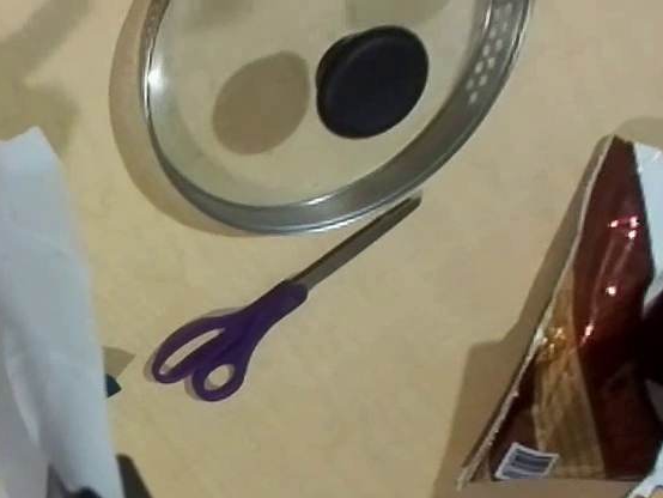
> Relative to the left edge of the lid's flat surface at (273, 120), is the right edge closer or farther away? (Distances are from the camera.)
Farther away
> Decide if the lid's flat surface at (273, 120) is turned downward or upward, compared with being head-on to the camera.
Down
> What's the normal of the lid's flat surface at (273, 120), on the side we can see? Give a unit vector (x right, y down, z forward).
(0.39, 0.47, -0.79)
